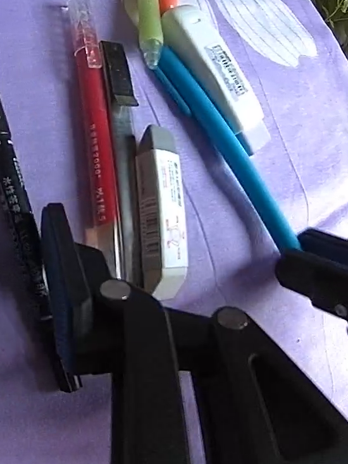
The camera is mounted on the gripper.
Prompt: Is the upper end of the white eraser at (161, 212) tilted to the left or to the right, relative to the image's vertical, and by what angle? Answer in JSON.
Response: {"direction": "left", "degrees": 3}

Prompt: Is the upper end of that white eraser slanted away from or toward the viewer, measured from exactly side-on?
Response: away

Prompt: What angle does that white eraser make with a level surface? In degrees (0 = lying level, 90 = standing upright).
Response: 2°

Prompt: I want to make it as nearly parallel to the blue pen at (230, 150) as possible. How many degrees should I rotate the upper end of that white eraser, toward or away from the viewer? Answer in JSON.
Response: {"turn": "toward", "degrees": 11}

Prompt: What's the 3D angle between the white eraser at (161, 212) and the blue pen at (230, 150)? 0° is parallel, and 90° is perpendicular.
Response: 31°

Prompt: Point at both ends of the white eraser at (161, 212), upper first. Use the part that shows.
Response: (155, 124) and (163, 299)

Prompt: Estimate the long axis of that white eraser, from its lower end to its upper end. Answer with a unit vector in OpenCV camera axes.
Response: (-0.06, -0.99, 0.12)

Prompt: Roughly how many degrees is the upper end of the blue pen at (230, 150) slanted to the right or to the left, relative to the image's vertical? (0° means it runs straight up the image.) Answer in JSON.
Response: {"direction": "left", "degrees": 34}

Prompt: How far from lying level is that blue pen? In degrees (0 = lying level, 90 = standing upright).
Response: 3°

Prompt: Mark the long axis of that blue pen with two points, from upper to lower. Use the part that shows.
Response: (156, 51) and (294, 255)

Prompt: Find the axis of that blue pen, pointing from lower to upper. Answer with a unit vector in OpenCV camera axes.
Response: (-0.54, -0.84, -0.08)

